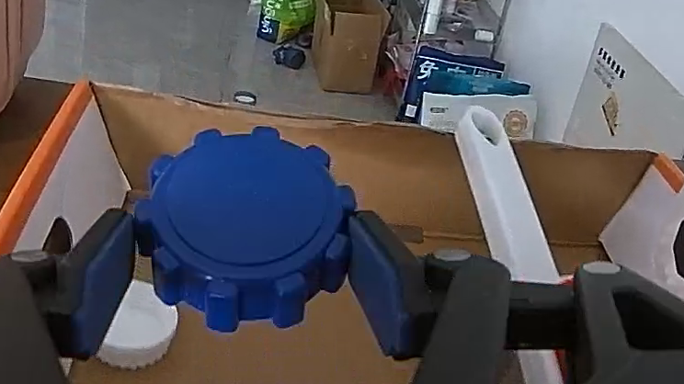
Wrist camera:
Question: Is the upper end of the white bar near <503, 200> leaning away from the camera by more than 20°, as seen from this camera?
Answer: Yes

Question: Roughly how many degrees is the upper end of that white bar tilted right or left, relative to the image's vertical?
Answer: Left by 21°

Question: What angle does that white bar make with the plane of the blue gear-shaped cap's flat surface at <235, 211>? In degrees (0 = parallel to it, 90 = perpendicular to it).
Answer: 5°

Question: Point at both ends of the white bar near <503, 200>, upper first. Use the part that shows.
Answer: <467, 109> and <537, 292>

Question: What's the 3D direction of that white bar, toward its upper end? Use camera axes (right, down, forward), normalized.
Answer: (-0.16, -0.78, 0.61)

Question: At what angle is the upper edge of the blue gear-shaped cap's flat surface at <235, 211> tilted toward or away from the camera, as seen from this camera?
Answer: Away from the camera by 42°

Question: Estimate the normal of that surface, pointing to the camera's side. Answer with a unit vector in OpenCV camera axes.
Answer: (0.03, -0.69, -0.73)

